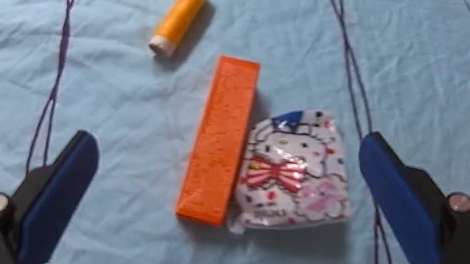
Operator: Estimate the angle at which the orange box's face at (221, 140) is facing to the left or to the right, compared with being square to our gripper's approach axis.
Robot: right by 7°
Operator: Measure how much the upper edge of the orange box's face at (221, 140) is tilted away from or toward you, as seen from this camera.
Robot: away by 13°
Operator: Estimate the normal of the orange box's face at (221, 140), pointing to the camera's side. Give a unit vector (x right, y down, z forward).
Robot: (0.12, -0.26, -0.96)
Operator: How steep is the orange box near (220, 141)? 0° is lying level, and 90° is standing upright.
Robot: 1°
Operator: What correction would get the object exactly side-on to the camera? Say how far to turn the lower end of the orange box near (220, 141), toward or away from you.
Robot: turn it away from me by 15°
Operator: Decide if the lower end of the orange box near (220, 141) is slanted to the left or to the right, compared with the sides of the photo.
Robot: left
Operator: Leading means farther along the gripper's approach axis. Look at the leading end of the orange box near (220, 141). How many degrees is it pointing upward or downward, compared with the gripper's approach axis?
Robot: up by 44°
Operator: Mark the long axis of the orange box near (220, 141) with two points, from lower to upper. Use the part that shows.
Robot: (200, 222) and (240, 59)
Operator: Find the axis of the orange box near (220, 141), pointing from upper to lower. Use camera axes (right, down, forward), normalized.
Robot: (-0.21, 0.94, -0.28)
